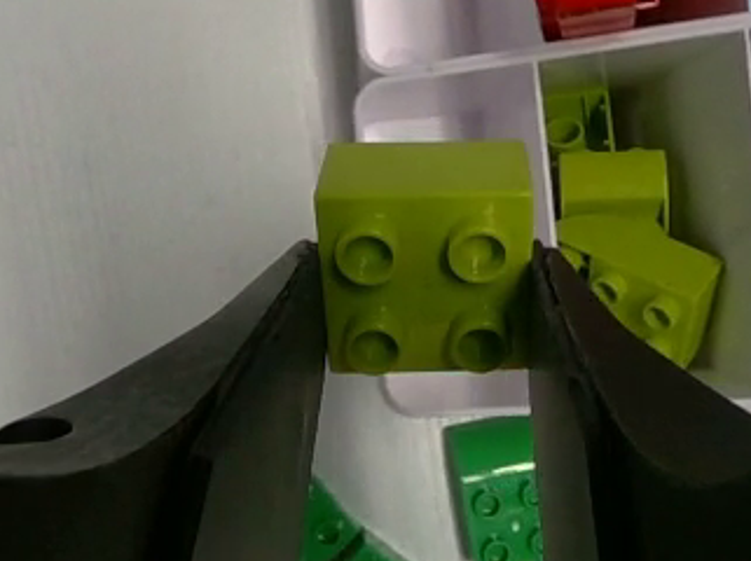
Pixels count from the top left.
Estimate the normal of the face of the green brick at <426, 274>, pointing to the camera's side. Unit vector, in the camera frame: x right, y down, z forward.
[-0.07, 0.42, -0.91]
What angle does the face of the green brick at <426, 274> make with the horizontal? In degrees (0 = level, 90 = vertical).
25°
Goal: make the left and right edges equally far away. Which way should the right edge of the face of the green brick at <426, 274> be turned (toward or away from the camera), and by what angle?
turn it 1° away from the camera
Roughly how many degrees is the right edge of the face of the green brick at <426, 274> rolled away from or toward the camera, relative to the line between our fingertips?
1° away
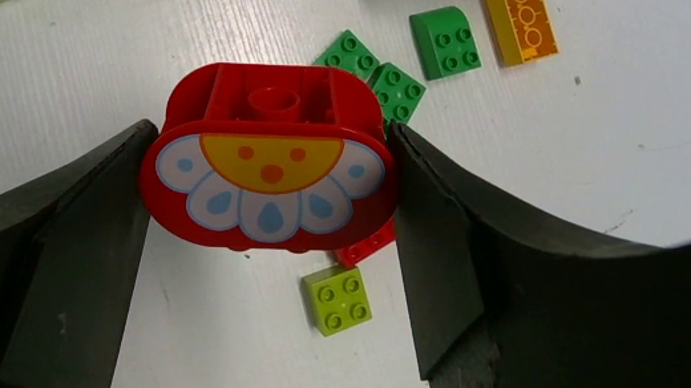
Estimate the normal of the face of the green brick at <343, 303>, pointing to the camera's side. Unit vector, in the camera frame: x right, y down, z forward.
[0.29, 0.02, -0.96]
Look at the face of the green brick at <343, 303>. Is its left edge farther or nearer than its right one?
nearer
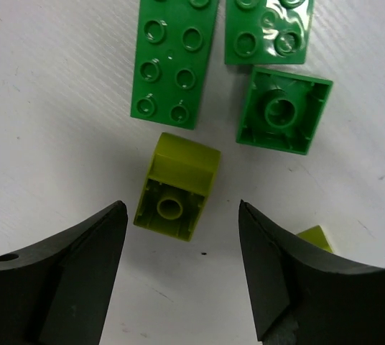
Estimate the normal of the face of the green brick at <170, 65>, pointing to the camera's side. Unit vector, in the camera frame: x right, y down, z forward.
[-0.12, 0.44, -0.89]
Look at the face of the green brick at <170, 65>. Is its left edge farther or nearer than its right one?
farther
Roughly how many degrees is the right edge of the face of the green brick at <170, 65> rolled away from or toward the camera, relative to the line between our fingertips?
6° toward
